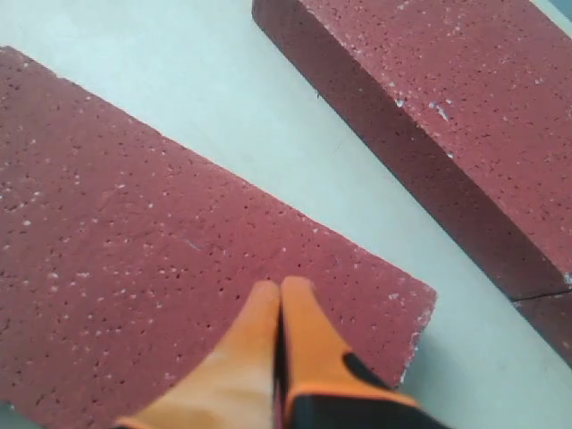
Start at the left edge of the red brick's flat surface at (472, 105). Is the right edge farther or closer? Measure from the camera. Farther
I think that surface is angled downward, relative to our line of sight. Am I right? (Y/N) N
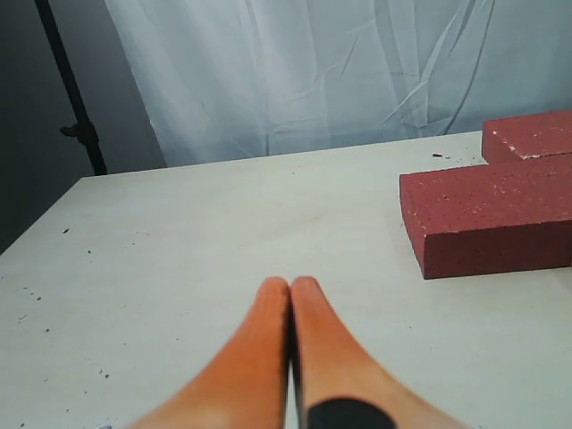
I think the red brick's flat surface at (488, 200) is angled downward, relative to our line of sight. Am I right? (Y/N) N
